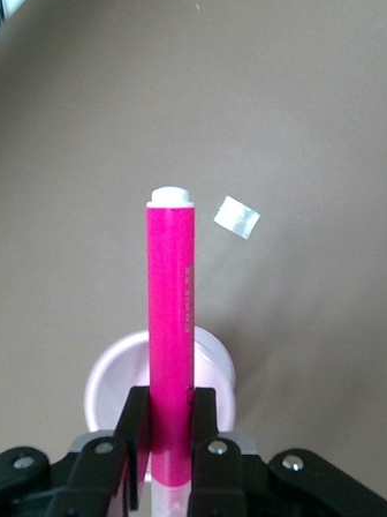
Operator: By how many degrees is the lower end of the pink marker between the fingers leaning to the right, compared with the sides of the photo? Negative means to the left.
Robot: -1
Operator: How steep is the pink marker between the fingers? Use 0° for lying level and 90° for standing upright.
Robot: 16°
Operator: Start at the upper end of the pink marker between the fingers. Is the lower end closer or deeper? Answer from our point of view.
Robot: deeper
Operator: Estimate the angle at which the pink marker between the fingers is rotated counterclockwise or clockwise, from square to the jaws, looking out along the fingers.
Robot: 3° clockwise
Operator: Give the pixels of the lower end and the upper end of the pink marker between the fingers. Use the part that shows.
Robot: (168, 515) and (173, 187)
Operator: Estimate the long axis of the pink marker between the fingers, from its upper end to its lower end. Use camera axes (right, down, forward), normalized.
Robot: [-0.02, 0.97, 0.22]
